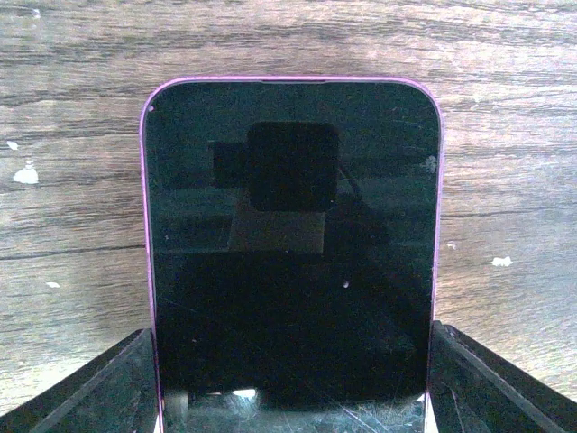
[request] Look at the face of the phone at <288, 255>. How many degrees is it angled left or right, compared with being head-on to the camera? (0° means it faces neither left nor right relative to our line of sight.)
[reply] 3 degrees right
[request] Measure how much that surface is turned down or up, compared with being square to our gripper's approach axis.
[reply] 17 degrees up
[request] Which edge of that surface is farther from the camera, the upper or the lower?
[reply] the lower edge
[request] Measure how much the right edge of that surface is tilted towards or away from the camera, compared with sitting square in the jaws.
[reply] 3 degrees away from the camera
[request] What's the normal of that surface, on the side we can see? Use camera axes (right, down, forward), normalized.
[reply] [0.04, 0.13, -0.99]
